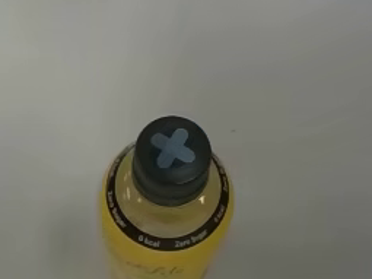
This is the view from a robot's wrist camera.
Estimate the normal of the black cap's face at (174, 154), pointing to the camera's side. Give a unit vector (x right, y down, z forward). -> (0.06, -0.39, -0.92)
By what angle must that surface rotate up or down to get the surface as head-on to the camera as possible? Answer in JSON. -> {"turn": "down", "degrees": 21}
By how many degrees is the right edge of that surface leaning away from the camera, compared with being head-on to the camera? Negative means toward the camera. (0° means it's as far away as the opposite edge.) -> 3
